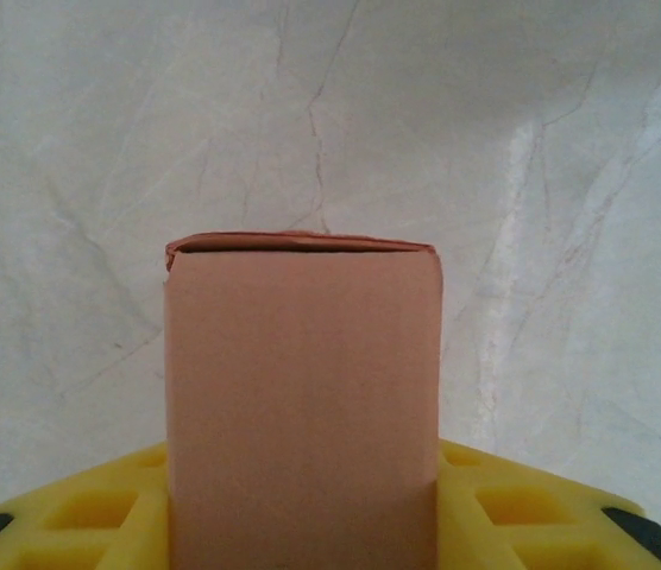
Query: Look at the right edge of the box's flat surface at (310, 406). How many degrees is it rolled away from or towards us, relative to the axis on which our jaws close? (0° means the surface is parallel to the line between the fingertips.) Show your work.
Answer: Normal (right, down, forward): [0.12, 0.02, -0.99]
Line between the fingertips: [1.00, -0.01, 0.06]
Result: away by 3 deg
